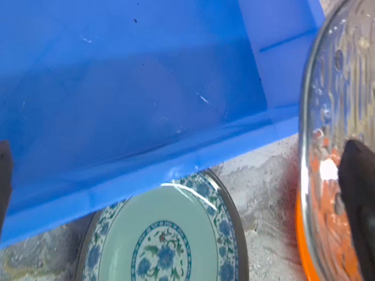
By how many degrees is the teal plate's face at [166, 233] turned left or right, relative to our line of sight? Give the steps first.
Normal (right, down, forward): x=0.53, y=-0.02, z=-0.85
Result: 30 degrees right

